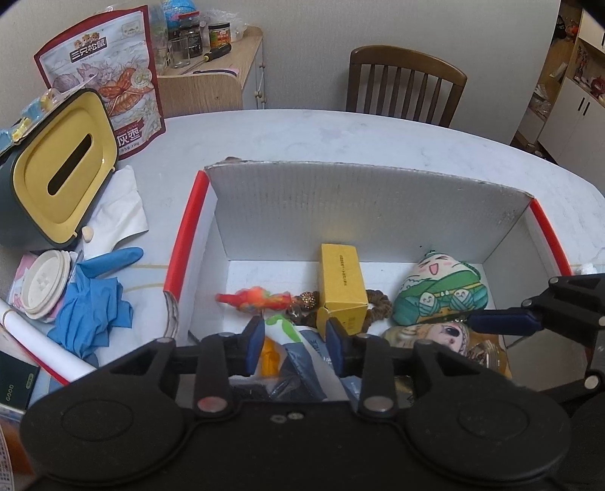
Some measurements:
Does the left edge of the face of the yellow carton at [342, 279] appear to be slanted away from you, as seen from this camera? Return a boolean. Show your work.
Normal (right, down, forward): (0.11, -0.81, -0.58)
Result: False

